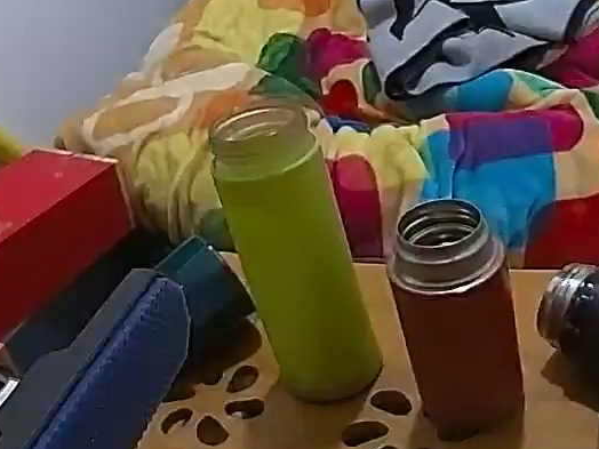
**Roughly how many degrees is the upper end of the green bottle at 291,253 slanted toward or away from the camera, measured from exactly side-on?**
33 deg toward

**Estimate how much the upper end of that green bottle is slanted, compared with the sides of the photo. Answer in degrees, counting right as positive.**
-17

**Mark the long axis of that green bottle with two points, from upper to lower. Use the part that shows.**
250,106 and 339,398

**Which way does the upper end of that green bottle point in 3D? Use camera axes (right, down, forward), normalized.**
x=-0.23, y=-0.85, z=-0.48

